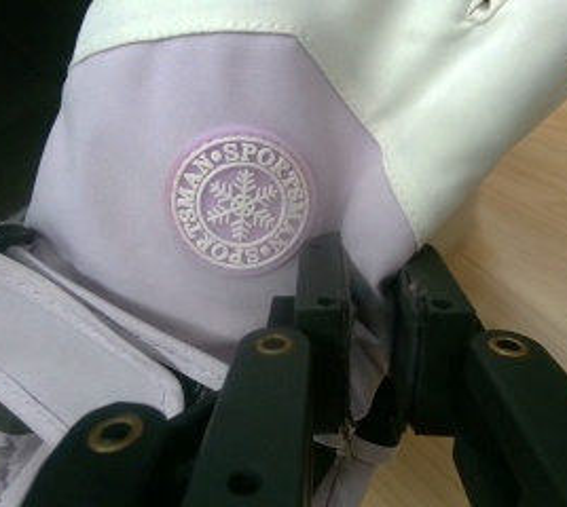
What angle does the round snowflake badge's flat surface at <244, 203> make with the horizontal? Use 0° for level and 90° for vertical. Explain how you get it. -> Normal (right, down, forward): (0.01, 0.35, -0.94)
Up: (-0.36, -0.51, -0.78)
Result: 57°
